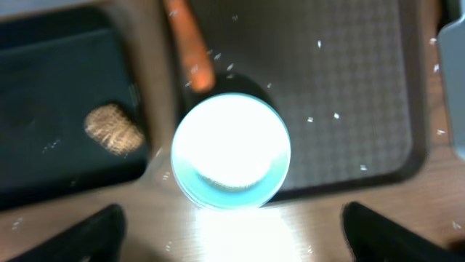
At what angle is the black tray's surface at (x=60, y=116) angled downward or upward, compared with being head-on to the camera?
down by 1°
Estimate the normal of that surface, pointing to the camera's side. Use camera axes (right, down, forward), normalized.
(0.04, 0.07, -1.00)
